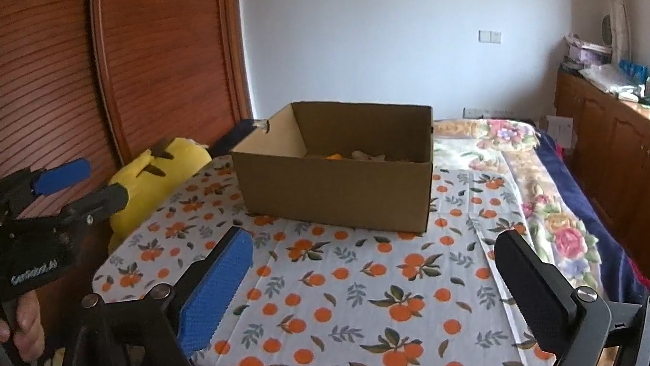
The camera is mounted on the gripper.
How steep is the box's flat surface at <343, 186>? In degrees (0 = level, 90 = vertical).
88 deg
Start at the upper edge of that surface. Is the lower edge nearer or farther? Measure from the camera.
farther
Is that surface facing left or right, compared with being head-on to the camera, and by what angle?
left by 17 deg
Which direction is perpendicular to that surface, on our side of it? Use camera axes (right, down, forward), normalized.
x=-0.30, y=0.58, z=-0.76
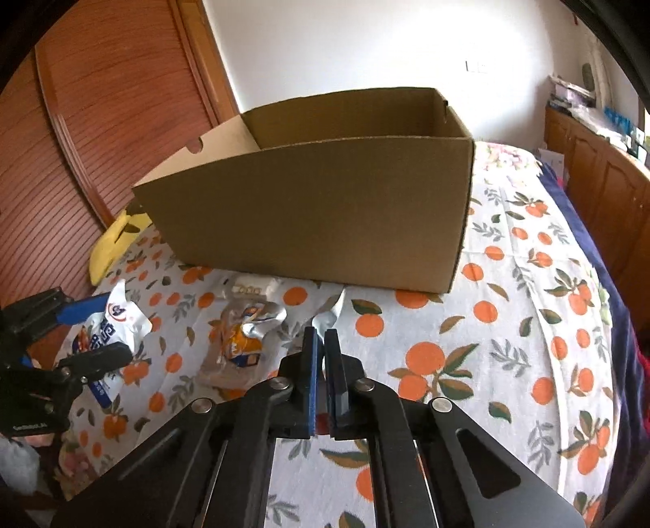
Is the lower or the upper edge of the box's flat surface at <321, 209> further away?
the lower edge
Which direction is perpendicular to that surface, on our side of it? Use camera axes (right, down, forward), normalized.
x=-0.29, y=0.74, z=-0.61
